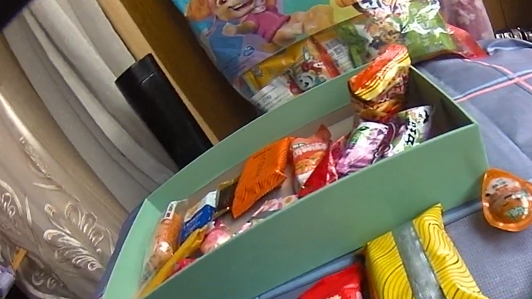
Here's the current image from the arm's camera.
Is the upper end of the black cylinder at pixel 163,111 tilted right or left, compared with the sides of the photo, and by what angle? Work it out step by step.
Ends: upper 132,65; lower 196,158
Result: 34 degrees left.
